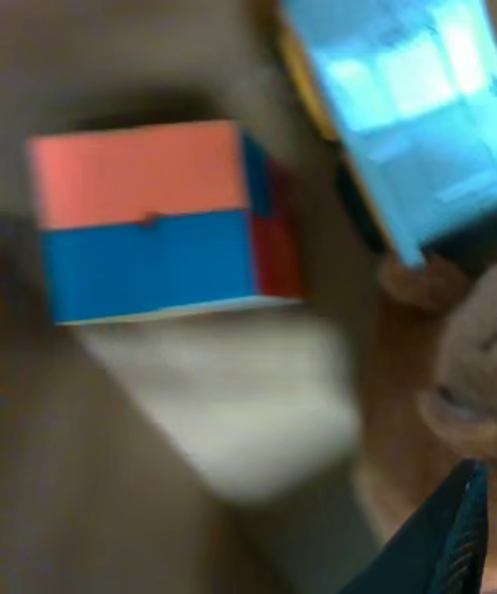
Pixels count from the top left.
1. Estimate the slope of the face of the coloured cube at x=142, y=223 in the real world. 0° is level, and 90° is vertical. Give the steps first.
Normal (right, down, forward): x=-0.29, y=-0.02, z=-0.96
Up: x=-0.30, y=-0.02, z=-0.95
Result: 1 degree.
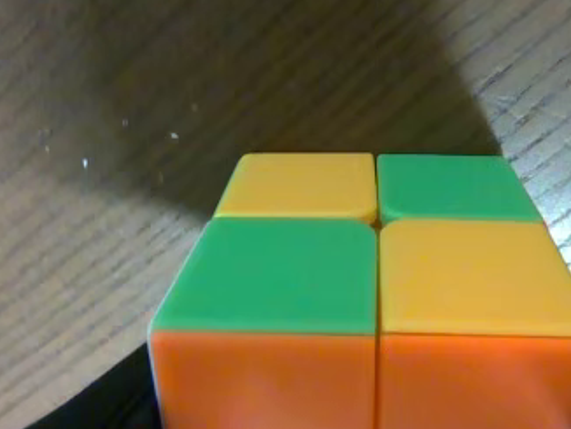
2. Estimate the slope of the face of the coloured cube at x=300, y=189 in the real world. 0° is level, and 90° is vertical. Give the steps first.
Normal (right, down, forward): x=-0.05, y=-0.89, z=-0.45
Up: x=-0.11, y=0.47, z=-0.87
Result: 89 degrees.
